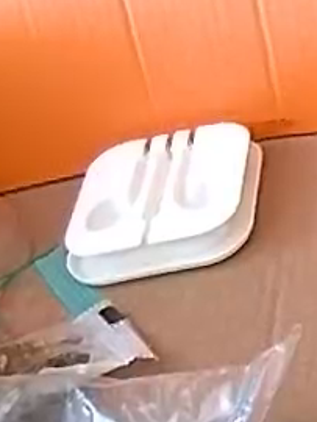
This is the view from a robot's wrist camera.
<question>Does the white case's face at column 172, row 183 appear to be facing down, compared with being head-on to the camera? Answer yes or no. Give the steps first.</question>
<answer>Normal (right, down, forward): (-0.31, -0.73, -0.61)
Result: no</answer>
